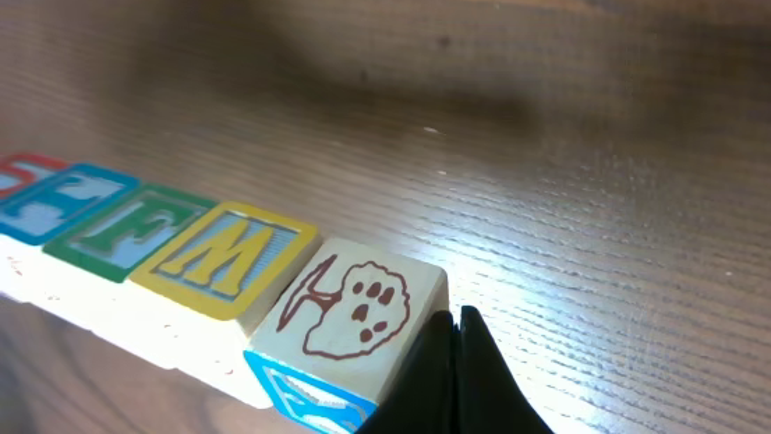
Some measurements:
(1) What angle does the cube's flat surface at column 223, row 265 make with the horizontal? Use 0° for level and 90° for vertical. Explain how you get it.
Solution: Normal (right, down, forward): (-0.14, -0.76, -0.63)
Up: (-0.45, 0.16, -0.88)
Result: 60°
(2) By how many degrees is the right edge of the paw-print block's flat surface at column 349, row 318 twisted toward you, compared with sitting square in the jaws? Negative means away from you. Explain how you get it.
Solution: Normal (right, down, forward): (-0.17, -0.70, -0.70)
Line between the fingertips: (0.99, 0.01, -0.13)
Result: 5
